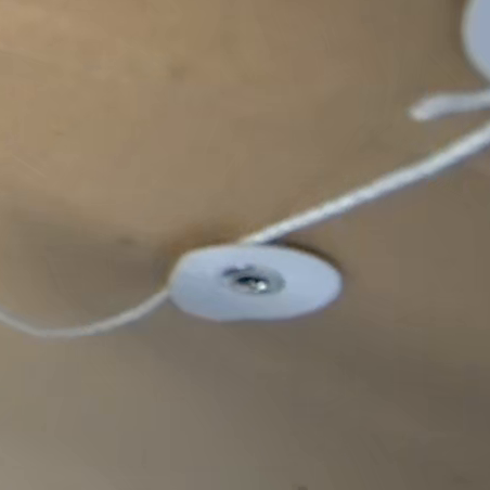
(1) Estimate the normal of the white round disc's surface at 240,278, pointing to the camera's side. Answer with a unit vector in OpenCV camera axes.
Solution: x=0.06, y=0.89, z=-0.45
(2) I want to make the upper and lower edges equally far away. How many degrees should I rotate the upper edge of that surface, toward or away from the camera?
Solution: turn it away from the camera by 65 degrees
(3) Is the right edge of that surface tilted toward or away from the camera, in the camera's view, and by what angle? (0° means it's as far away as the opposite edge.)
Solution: away from the camera by 6 degrees
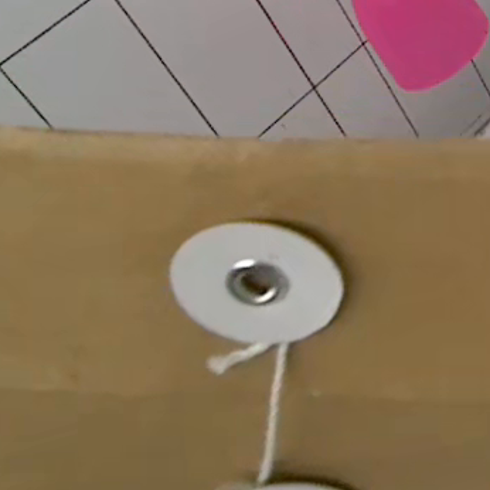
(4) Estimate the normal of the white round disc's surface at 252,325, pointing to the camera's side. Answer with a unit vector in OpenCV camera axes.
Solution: x=-0.35, y=0.66, z=-0.67
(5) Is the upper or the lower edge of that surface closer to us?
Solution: the upper edge
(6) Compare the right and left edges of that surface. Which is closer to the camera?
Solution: the right edge
